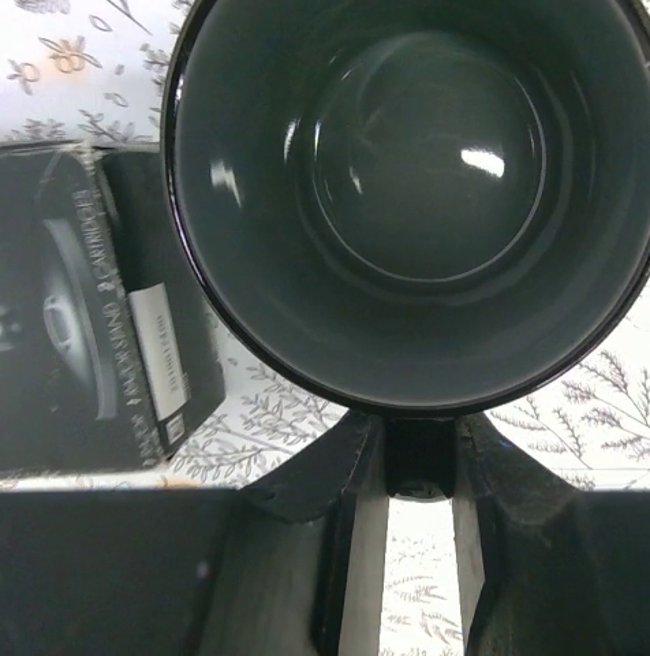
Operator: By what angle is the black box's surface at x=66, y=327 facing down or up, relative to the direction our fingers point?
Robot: 33 deg up
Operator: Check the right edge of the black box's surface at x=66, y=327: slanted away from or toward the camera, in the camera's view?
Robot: Toward
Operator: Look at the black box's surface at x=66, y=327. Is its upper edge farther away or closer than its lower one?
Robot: Closer
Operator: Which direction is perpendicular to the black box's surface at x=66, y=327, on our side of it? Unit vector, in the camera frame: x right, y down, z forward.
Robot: [-0.20, 0.29, -0.94]
